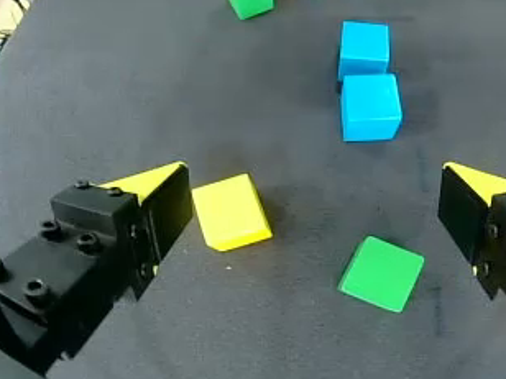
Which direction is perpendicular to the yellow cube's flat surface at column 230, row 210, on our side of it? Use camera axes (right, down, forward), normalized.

x=-0.14, y=-0.28, z=-0.95

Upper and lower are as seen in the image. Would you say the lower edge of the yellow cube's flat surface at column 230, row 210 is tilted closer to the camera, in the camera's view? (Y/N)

Y

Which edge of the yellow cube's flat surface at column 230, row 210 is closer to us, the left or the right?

right

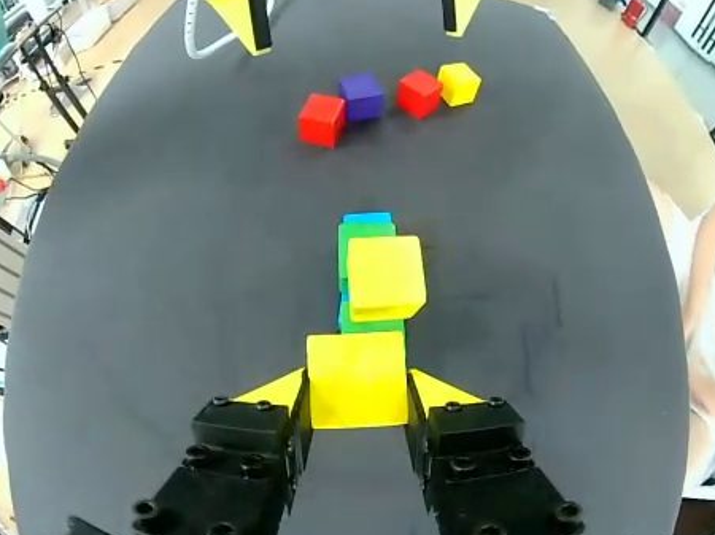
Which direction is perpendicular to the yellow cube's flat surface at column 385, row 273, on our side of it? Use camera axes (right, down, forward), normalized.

x=0.02, y=-0.34, z=-0.94

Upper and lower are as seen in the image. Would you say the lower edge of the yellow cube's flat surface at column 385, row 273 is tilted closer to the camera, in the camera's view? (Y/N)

Y

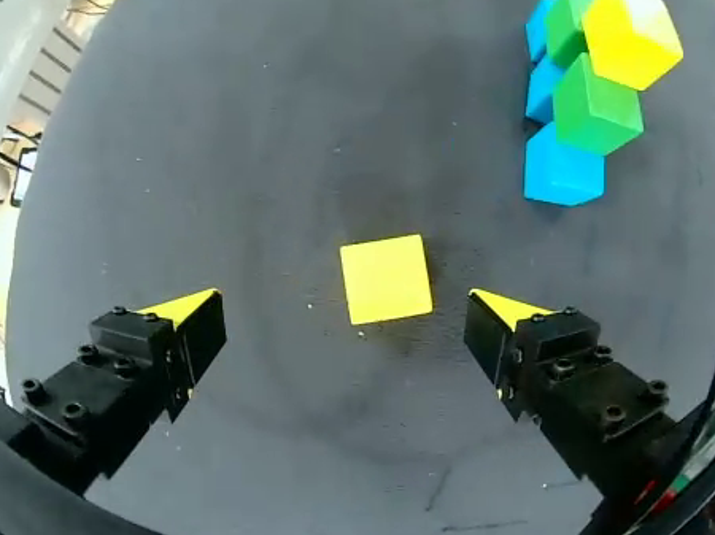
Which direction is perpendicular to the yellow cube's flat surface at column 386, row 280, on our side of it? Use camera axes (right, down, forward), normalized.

x=-0.05, y=0.01, z=-1.00

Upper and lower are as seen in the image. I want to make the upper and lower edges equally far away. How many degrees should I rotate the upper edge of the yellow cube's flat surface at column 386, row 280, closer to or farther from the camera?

turn it farther from the camera by 3 degrees

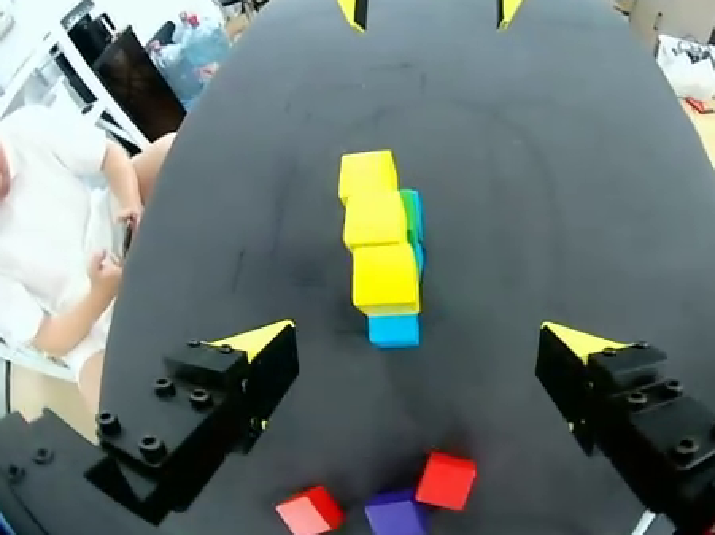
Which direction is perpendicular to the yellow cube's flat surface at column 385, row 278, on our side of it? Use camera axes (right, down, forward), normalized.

x=-0.23, y=-0.39, z=-0.89

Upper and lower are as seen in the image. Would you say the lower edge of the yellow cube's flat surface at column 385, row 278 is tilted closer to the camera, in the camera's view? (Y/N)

Y

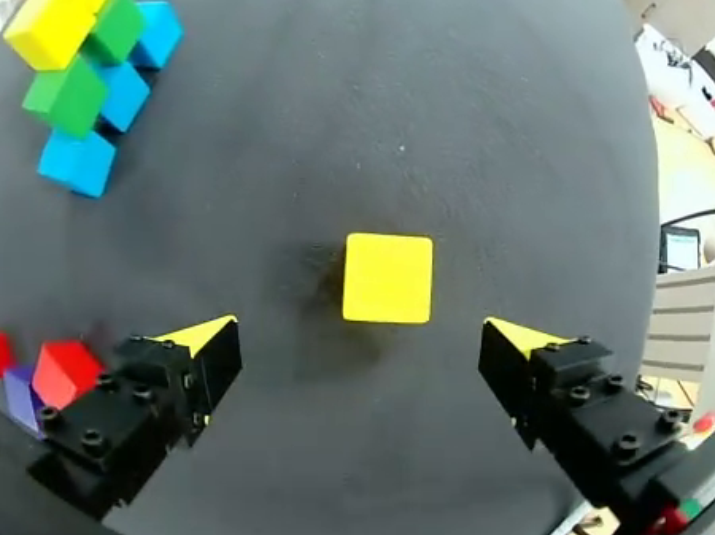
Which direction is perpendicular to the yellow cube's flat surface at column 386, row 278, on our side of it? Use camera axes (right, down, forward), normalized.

x=0.06, y=-0.05, z=-1.00

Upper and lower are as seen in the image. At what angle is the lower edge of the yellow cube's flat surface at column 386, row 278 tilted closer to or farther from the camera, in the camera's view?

closer by 1 degree

